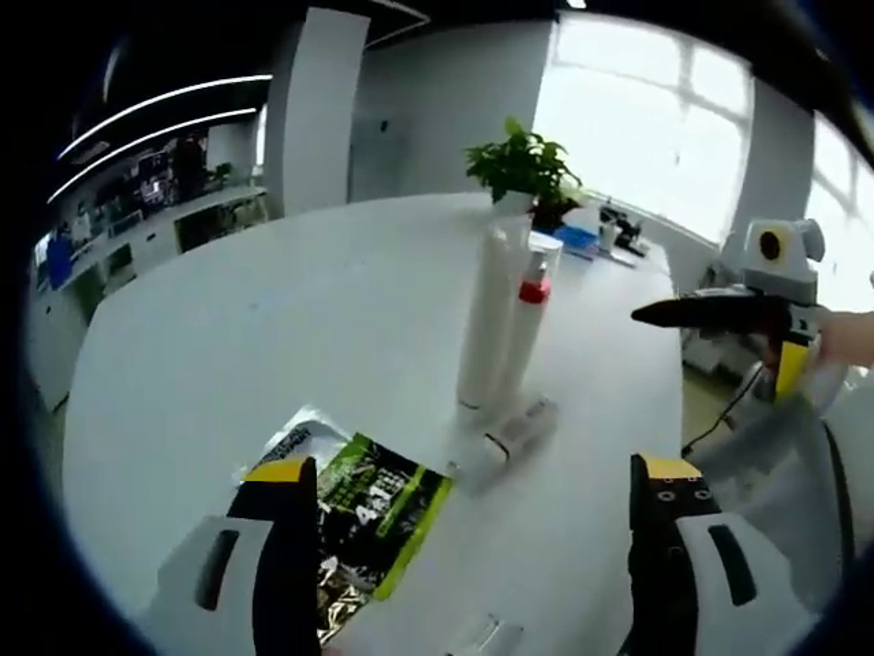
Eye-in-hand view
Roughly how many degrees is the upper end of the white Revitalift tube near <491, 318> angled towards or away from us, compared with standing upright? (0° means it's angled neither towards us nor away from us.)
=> 1 degree towards
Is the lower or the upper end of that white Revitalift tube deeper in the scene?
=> Lower
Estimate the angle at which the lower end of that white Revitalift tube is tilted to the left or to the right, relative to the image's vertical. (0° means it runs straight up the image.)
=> 10 degrees left
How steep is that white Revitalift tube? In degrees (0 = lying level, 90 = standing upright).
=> 88 degrees
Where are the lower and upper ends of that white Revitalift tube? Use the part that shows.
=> <471, 422> and <508, 214>
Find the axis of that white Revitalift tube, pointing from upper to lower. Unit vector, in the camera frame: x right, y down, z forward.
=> x=-0.05, y=0.82, z=0.57
